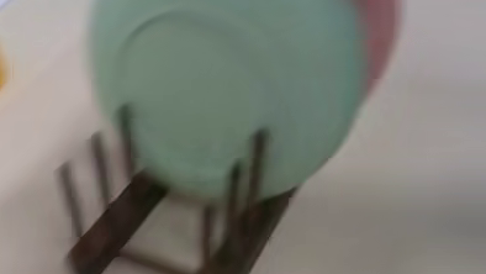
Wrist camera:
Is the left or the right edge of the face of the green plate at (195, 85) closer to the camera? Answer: The right edge
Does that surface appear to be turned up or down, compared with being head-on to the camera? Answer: Down
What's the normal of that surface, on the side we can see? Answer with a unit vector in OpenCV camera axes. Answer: (-0.28, 0.48, -0.83)
